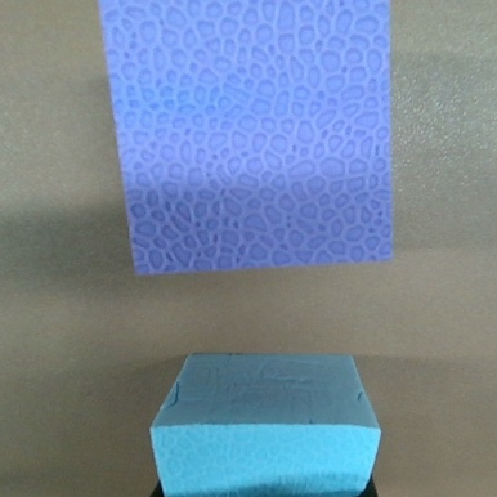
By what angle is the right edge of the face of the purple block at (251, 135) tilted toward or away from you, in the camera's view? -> 4° toward
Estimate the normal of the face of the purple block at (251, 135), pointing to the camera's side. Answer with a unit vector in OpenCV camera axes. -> (-0.07, 0.15, -0.99)
